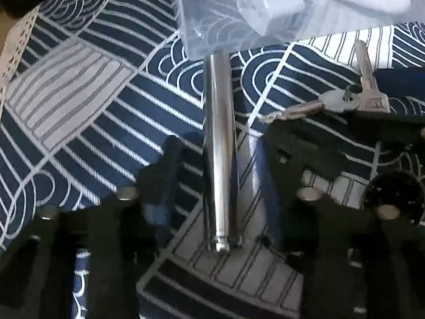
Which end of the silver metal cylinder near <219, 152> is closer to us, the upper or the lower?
Lower
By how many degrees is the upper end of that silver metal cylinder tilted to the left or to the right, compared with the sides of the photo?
Left by 1 degree
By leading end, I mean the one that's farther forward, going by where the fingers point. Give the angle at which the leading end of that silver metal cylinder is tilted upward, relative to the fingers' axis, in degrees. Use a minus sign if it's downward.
39
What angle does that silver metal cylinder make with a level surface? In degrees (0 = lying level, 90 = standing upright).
4 degrees
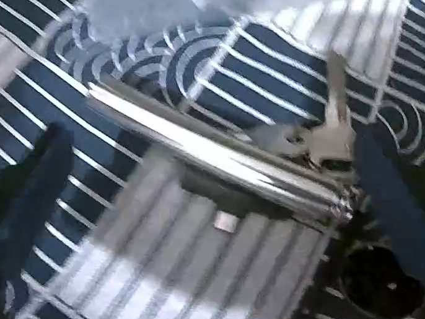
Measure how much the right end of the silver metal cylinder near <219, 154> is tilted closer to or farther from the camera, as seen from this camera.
Closer by 8 degrees
